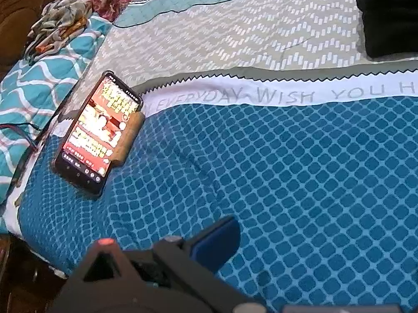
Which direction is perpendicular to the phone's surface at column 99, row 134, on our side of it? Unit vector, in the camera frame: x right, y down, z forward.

(0.65, -0.24, -0.72)

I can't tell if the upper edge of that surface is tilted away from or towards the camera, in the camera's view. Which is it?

Away.

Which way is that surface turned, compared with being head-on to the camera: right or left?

Right.

